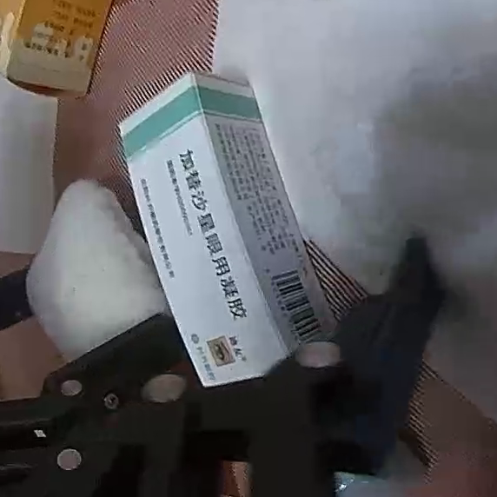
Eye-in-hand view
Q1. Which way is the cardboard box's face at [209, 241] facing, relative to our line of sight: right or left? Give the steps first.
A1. Normal (right, down, forward): [-0.60, 0.12, -0.79]
Result: Left

